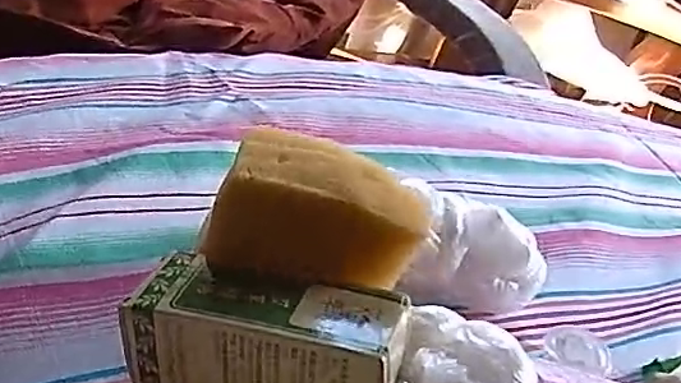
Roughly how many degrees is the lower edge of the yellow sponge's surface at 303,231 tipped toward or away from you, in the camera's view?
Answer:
11 degrees away
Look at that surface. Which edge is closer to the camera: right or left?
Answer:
Right
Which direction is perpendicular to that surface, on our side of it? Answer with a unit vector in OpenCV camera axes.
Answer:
[-0.11, 0.14, -0.98]
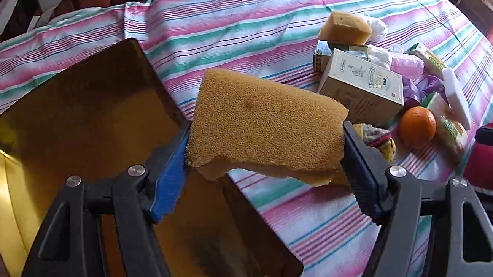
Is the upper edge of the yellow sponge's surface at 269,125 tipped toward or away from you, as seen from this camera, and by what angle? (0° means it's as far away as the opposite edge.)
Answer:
17 degrees away
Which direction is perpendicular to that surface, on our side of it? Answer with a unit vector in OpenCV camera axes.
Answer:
[-0.04, -0.24, -0.97]
